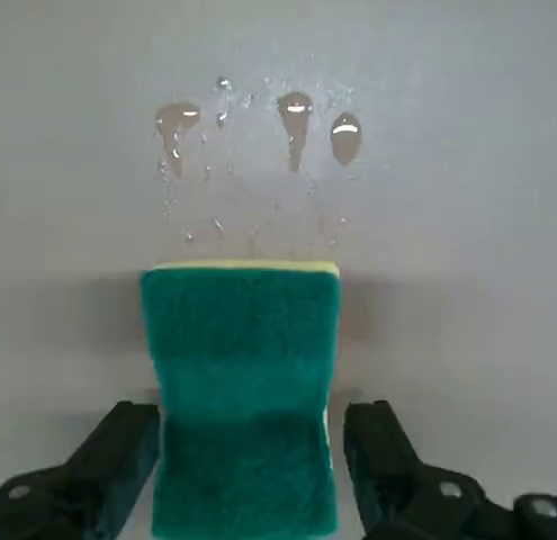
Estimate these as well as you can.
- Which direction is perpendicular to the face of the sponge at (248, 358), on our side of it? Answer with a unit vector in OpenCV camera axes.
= [-0.01, 0.20, -0.98]
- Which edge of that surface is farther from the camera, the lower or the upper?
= The lower edge
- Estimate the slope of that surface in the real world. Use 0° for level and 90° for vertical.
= 4 degrees
